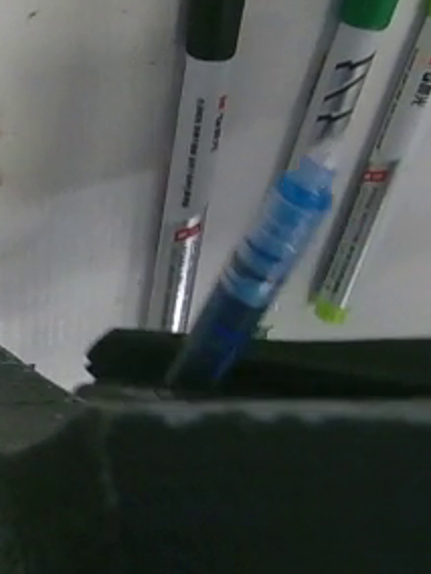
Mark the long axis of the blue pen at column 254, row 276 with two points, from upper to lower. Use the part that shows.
column 327, row 154 and column 184, row 394
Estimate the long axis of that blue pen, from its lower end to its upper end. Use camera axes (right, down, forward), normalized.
x=0.35, y=-0.67, z=-0.65
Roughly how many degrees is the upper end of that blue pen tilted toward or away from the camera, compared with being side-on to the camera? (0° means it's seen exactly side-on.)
toward the camera by 40 degrees
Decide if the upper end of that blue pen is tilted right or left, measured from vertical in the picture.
right
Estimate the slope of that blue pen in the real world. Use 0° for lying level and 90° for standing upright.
13 degrees
